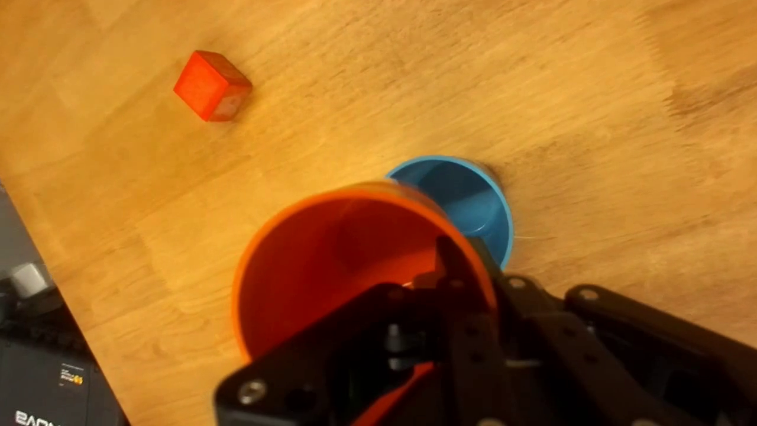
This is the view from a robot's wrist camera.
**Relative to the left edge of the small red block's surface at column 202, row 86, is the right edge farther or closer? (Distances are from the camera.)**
closer

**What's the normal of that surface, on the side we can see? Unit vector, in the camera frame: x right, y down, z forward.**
(-0.32, 0.26, -0.91)

